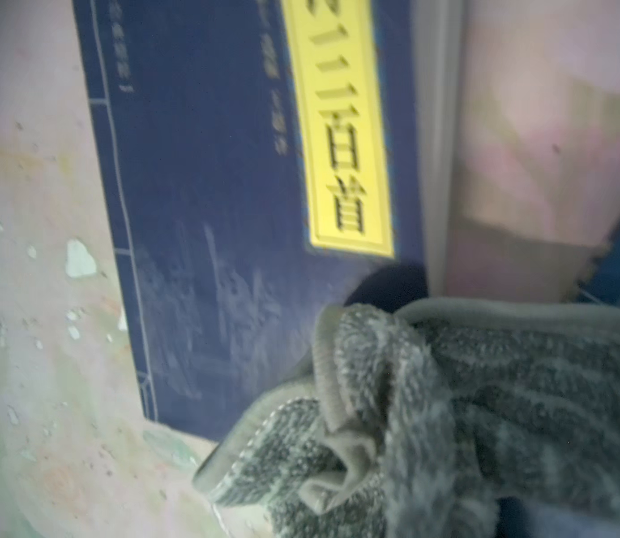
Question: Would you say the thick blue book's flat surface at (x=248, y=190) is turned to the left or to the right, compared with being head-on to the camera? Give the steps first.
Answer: Normal (right, down, forward): (-0.61, 0.19, -0.77)
Result: left

